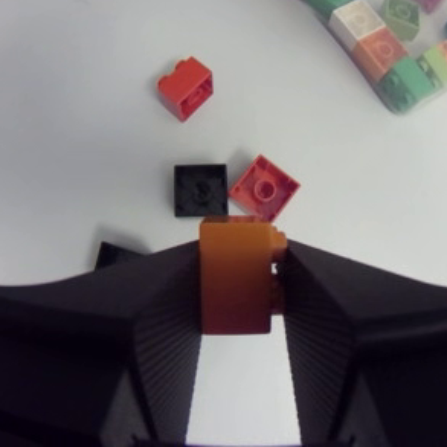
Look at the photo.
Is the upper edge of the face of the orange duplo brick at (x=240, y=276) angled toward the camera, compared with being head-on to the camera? yep
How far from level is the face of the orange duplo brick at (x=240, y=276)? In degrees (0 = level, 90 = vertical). 13°
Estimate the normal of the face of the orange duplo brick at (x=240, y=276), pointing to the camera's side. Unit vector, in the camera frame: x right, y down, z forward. (-0.04, 0.13, -0.99)
